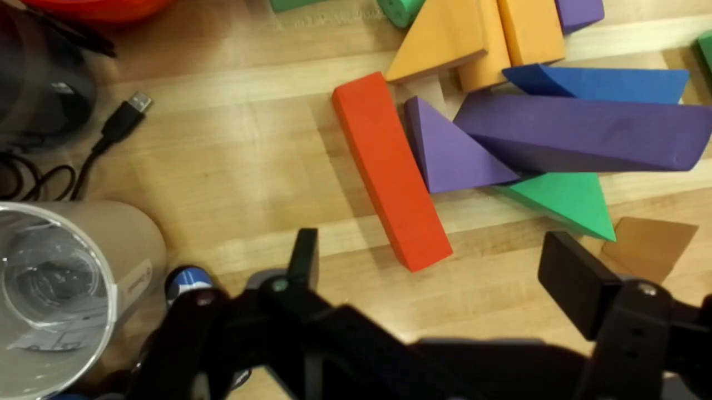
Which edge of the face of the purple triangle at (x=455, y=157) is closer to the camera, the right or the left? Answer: The left edge.
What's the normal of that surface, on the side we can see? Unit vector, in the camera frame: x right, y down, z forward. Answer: [0.14, 0.03, -0.99]
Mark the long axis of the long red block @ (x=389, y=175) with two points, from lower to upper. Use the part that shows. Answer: (x=426, y=267) and (x=352, y=81)
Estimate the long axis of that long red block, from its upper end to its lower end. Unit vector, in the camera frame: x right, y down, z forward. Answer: [0.38, 0.92, 0.10]
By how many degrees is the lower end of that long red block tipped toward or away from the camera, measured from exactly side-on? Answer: 5 degrees away from the camera.
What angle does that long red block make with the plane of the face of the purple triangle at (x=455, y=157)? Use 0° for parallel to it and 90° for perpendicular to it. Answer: 1 degree.
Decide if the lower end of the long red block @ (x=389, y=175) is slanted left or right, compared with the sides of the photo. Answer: Right.
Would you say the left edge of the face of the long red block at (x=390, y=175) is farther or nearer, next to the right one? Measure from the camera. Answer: Nearer.
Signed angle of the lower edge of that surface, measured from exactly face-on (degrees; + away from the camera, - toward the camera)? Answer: 1
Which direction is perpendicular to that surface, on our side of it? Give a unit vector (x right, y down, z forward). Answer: [0.08, 0.07, -0.99]
